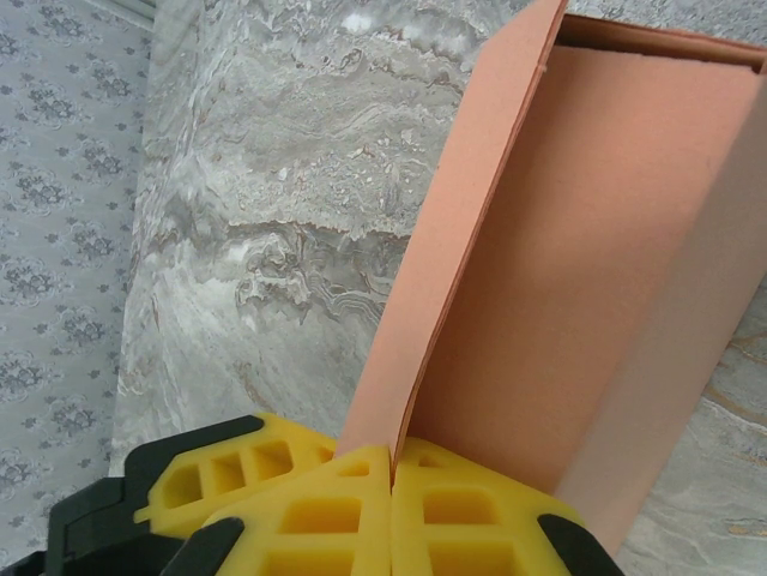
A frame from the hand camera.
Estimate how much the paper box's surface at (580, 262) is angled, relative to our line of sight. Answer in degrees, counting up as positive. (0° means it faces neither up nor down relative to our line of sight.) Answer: -3
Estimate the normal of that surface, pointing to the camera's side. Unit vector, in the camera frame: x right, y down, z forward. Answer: x=-0.34, y=0.11, z=-0.93
